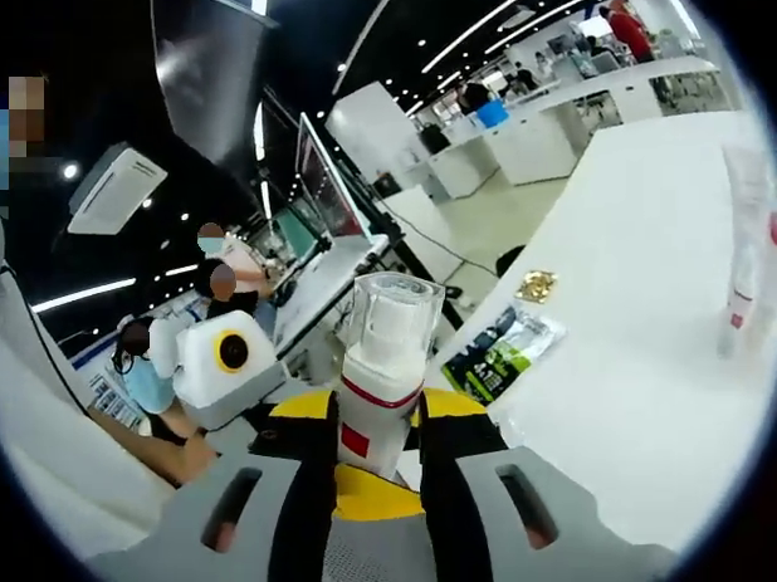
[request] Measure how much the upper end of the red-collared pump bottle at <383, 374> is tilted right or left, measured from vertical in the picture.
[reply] 10 degrees right
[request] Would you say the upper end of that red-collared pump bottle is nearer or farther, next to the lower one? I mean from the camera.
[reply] Nearer
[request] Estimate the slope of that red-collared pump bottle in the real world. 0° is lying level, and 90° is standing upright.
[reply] 45 degrees
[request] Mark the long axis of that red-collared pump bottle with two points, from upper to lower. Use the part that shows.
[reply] <400, 273> and <364, 474>
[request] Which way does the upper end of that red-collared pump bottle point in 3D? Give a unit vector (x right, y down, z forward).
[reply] [0.14, -0.96, -0.25]
